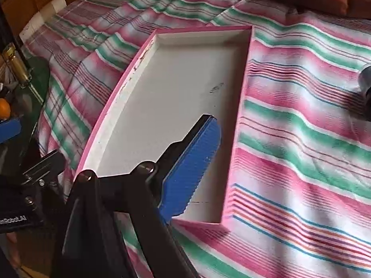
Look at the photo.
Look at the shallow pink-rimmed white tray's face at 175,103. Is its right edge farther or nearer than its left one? nearer
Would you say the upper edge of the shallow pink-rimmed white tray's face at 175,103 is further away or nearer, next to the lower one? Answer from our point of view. further away
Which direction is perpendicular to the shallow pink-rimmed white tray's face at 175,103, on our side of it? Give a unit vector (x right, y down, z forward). (-0.35, -0.52, -0.78)
